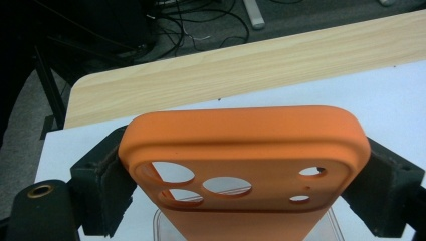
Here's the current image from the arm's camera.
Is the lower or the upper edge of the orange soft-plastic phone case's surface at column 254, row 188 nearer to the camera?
the upper edge

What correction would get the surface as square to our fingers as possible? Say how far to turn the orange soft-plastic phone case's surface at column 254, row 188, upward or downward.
turn it 27° upward

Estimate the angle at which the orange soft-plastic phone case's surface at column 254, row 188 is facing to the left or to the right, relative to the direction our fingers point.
5° to the left

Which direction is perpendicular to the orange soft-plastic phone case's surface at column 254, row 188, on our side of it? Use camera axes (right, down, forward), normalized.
(-0.07, 0.70, -0.71)

